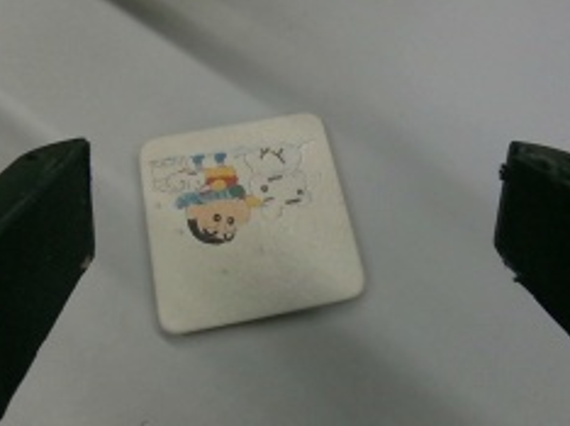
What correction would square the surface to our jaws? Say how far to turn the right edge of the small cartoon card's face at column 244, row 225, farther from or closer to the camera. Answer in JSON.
{"turn": "none", "degrees": 0}
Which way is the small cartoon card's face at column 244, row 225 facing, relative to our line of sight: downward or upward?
up
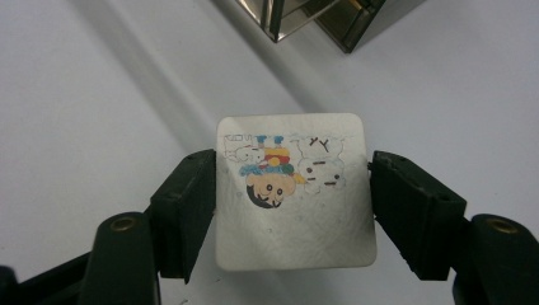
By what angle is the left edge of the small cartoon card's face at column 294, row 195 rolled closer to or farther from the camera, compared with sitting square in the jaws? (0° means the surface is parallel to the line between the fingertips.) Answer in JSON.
{"direction": "none", "degrees": 0}
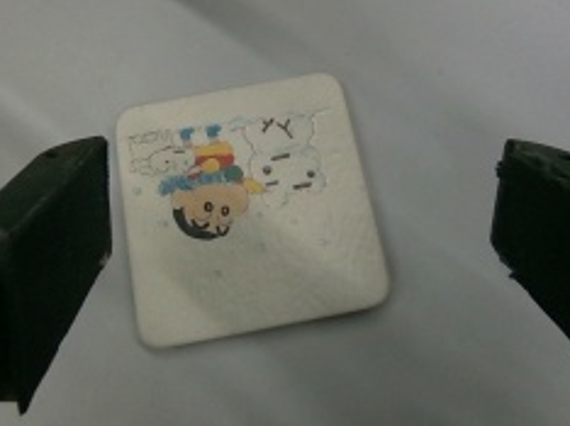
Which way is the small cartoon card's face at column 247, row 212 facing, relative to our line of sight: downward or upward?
up
